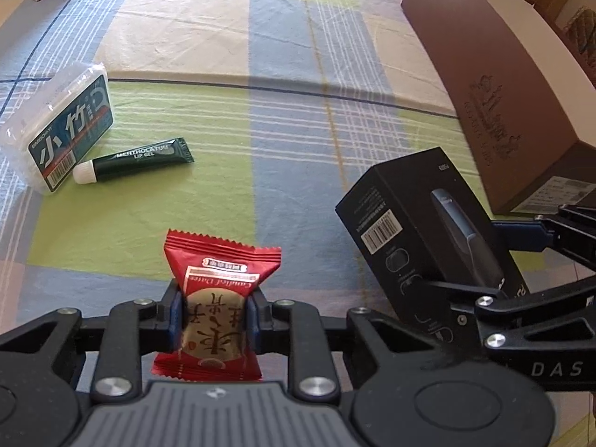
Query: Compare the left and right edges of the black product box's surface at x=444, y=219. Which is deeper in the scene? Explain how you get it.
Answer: Normal (right, down, forward): (0.35, -0.49, -0.80)
Result: Right.
